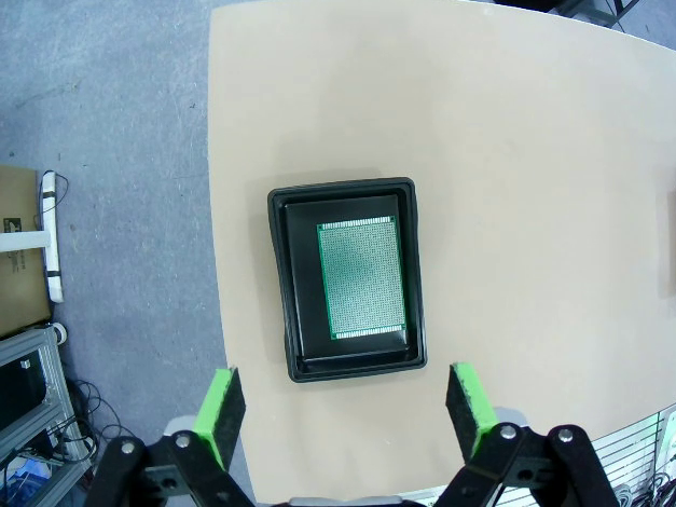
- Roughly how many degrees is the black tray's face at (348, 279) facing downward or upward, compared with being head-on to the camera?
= Down by 9°.
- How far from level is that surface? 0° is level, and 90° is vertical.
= 1°.
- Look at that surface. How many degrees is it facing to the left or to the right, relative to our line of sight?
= Right by 5°.
